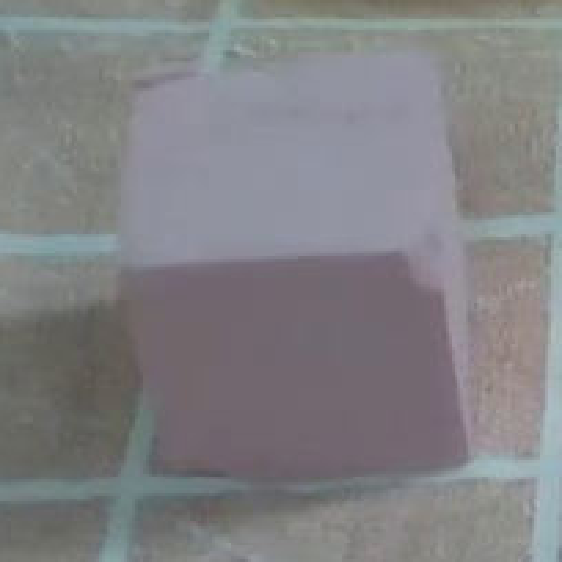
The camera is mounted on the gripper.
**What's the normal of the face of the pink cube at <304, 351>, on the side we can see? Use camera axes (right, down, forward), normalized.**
x=-0.09, y=0.69, z=-0.72

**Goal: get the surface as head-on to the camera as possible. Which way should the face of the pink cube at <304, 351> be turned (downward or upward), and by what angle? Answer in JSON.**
{"turn": "up", "degrees": 45}

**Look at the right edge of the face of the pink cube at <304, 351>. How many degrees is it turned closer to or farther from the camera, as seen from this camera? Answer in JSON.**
{"direction": "closer", "degrees": 6}

